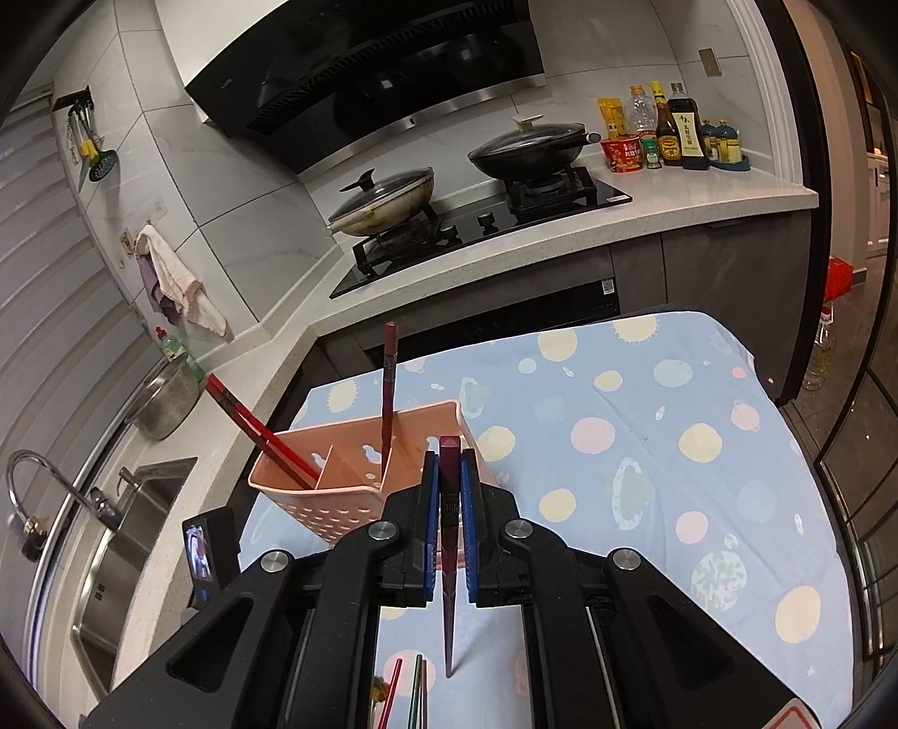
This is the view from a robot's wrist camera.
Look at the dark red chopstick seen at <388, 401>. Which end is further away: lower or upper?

lower

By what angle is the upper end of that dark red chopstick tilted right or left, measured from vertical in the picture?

right by 3°

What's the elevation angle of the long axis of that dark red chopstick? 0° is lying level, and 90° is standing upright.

58°

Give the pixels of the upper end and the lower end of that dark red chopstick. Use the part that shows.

<393, 321> and <385, 481>

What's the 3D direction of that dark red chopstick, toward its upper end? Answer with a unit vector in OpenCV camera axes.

x=0.13, y=-0.91, z=-0.39

